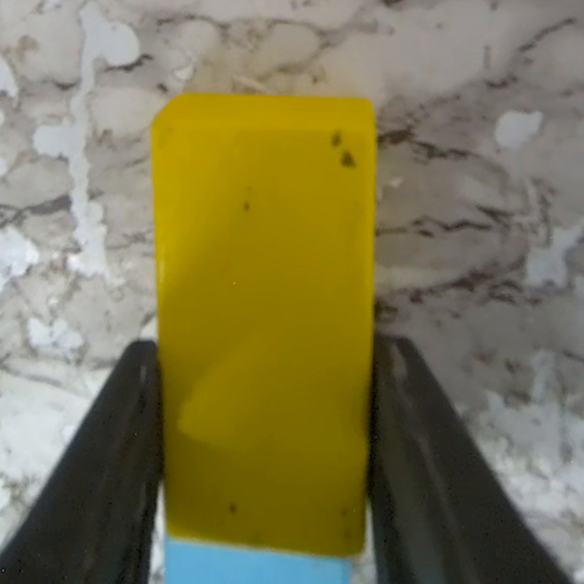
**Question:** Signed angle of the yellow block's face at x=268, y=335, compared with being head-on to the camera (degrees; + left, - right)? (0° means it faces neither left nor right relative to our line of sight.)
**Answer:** 6

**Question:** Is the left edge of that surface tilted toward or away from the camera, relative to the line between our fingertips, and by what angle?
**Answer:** away by 6 degrees

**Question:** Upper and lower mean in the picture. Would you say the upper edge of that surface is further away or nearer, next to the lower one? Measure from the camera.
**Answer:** nearer

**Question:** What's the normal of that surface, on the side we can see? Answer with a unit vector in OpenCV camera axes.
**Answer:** x=-0.06, y=0.49, z=-0.87

